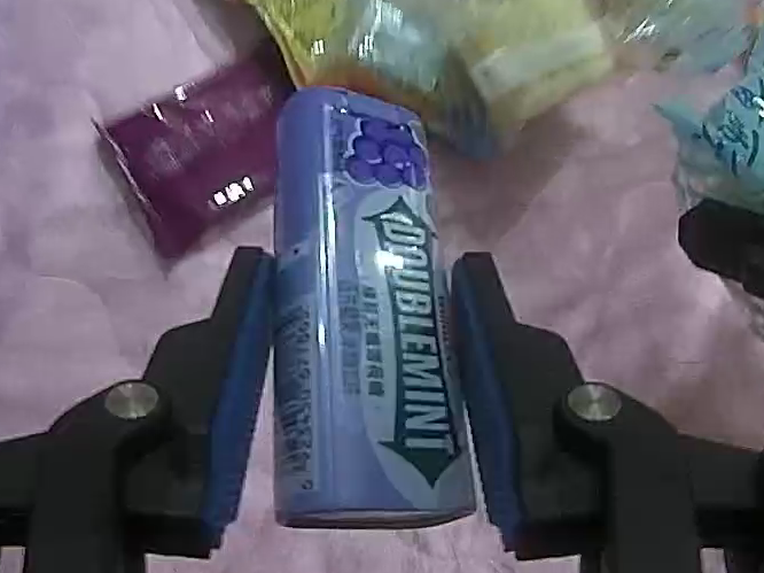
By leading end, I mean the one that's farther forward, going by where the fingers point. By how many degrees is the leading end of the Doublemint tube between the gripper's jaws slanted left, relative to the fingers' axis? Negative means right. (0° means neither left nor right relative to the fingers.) 2
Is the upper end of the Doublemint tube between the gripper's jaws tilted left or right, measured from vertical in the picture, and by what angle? 2° left
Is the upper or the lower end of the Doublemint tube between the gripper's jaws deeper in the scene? upper
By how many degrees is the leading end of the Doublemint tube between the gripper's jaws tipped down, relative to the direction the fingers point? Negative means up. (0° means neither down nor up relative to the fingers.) -36
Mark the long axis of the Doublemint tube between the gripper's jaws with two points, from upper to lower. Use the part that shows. (354, 85) and (372, 532)
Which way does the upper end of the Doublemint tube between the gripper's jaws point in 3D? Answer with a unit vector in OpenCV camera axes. [-0.05, -0.92, 0.38]
